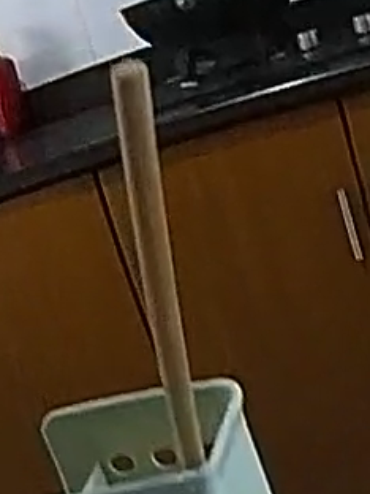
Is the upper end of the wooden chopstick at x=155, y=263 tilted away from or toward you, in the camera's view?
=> Toward me.
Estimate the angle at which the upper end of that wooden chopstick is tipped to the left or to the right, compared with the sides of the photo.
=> 9° to the left.
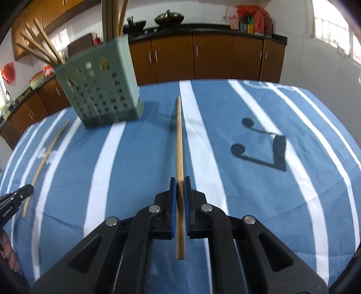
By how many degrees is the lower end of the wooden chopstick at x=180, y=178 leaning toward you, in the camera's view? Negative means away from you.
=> 44
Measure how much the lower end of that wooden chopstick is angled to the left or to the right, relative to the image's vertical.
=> 1° to the right.
